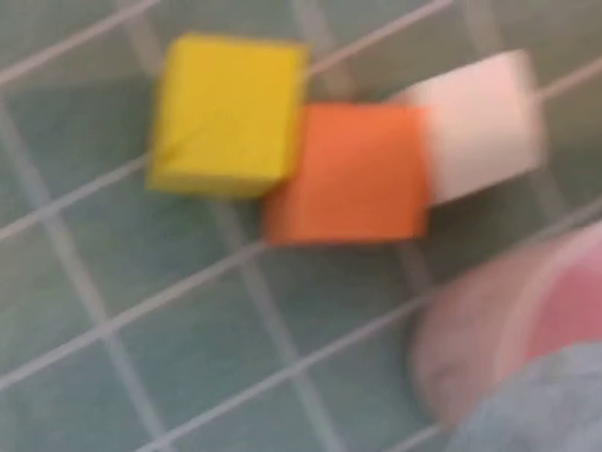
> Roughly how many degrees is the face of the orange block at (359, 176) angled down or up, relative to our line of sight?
10° up.
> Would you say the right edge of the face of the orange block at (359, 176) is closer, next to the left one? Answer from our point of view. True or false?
False.
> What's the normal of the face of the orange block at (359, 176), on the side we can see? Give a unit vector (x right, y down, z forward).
[0.24, -0.12, -0.96]
